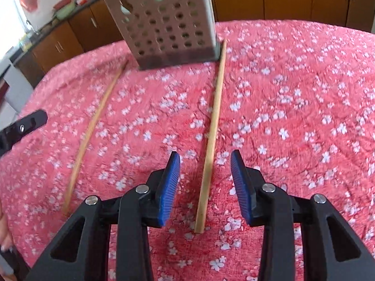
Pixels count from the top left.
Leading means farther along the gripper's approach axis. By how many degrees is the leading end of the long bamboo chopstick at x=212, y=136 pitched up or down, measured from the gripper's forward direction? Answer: 38° up
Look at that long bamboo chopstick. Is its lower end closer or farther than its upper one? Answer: closer
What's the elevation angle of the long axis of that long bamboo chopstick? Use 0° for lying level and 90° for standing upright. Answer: 1°
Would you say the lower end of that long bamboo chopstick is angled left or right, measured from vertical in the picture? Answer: left
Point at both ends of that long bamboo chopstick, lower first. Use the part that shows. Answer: x=197, y=233 and x=225, y=38
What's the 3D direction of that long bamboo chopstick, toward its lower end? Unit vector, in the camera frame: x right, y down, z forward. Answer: (-0.20, 0.87, -0.44)
